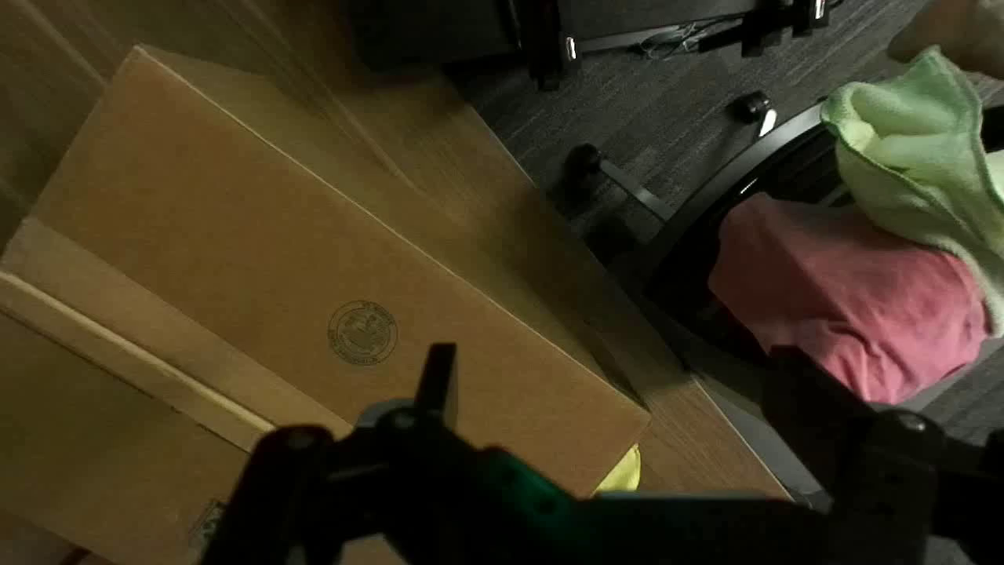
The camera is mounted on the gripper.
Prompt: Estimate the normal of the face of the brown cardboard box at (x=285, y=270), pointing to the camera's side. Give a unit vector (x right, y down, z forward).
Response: x=0.07, y=0.25, z=-0.97

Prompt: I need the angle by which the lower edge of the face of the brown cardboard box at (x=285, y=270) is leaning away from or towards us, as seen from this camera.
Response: Away by 14°

